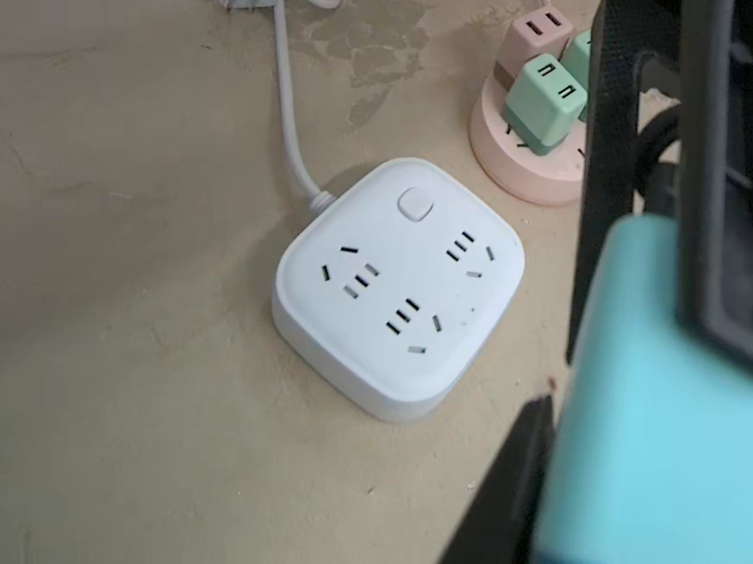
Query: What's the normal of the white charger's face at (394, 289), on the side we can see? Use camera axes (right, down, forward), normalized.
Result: (0.13, -0.40, -0.91)
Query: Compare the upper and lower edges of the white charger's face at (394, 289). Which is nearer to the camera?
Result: the lower edge
